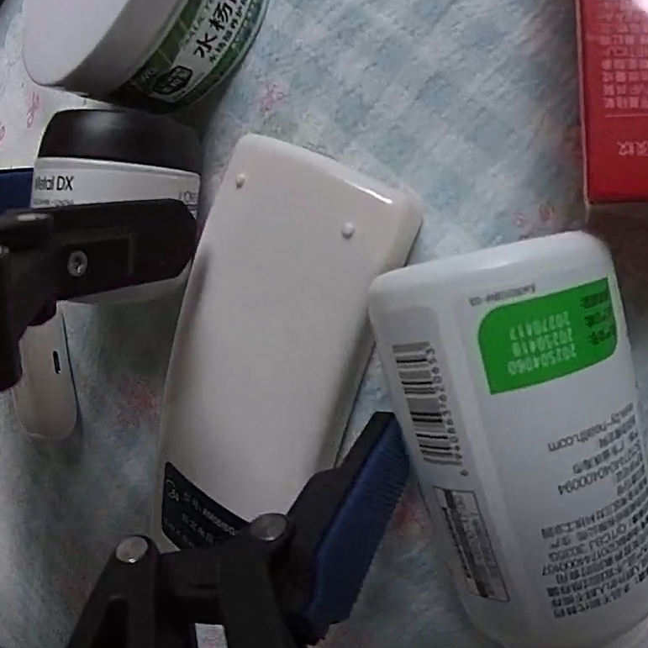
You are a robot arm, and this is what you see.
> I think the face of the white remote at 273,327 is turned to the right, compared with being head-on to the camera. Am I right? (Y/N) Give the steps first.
Normal (right, down, forward): x=-0.45, y=0.09, z=-0.89
Result: N
